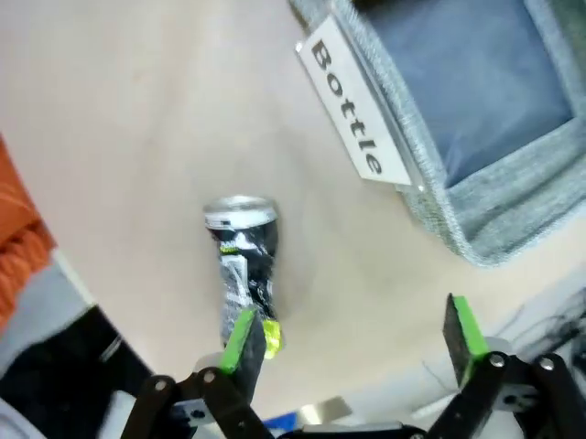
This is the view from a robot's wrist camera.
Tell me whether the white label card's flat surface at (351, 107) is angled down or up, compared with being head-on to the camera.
down
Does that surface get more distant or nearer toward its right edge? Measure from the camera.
nearer
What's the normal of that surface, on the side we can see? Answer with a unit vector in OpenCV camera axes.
(-0.86, 0.50, -0.09)
